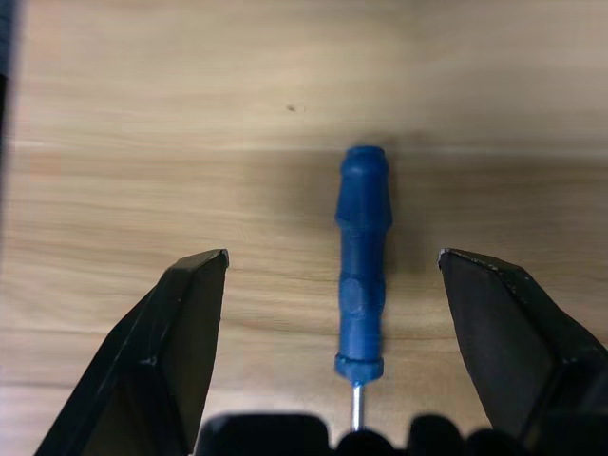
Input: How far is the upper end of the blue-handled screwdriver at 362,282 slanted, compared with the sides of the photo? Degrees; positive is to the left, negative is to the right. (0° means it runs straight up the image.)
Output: -1
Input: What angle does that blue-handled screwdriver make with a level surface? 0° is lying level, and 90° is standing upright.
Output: 2°
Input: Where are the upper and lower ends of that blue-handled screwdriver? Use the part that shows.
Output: 364,146 and 358,430
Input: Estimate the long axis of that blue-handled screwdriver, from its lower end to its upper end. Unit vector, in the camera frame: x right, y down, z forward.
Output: [0.03, -1.00, 0.03]
